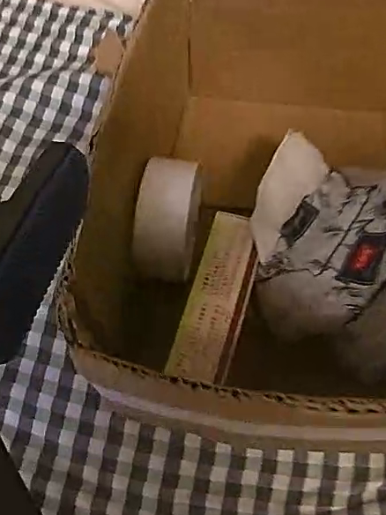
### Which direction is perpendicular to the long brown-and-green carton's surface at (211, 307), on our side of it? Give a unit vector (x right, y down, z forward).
(-0.01, -0.40, -0.92)

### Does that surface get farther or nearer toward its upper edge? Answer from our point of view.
Farther.

